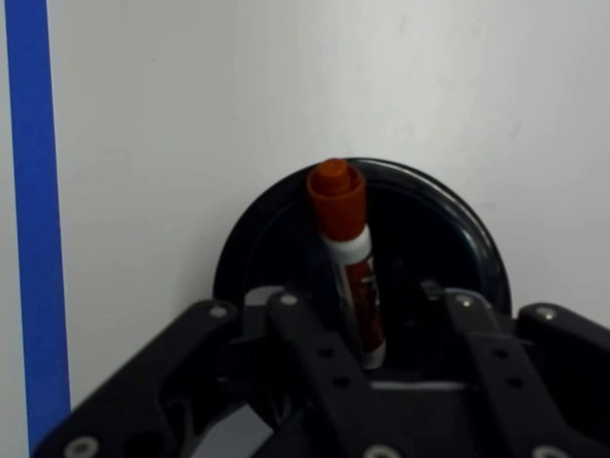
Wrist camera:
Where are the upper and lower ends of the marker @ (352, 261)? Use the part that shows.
(329, 159) and (377, 368)
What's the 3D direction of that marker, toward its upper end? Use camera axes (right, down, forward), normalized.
(-0.22, -0.71, -0.67)
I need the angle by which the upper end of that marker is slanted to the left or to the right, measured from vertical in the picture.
13 degrees to the left
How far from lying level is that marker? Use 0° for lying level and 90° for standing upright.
44 degrees
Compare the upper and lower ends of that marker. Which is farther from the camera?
The lower end
